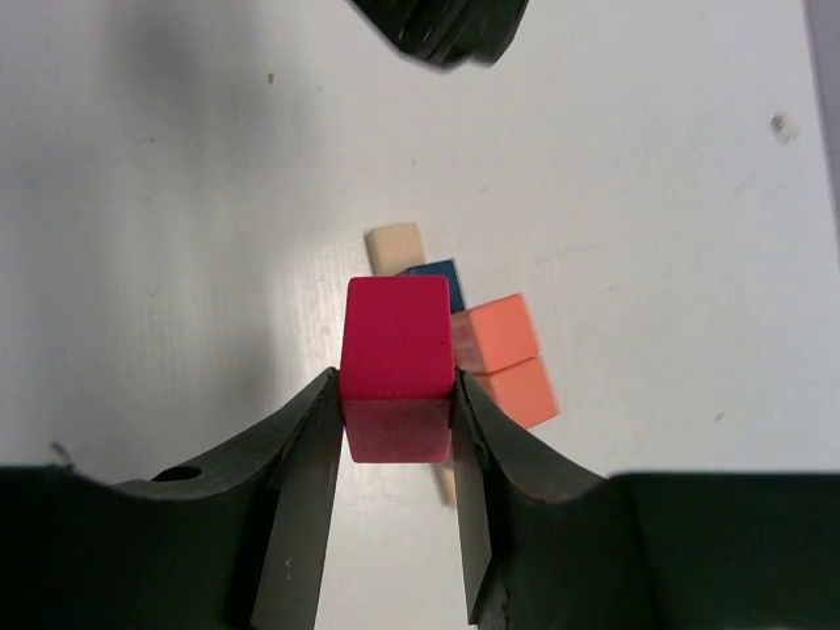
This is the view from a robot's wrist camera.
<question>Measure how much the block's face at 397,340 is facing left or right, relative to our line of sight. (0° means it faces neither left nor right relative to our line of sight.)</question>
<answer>left by 2°</answer>
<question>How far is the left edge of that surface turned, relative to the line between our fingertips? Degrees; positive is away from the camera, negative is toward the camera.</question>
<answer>0</answer>
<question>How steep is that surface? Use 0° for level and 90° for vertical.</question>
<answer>38°</answer>
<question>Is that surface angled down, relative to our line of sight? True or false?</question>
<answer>false</answer>
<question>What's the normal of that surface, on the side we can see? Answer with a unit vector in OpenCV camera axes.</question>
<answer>[0.00, -0.63, -0.78]</answer>
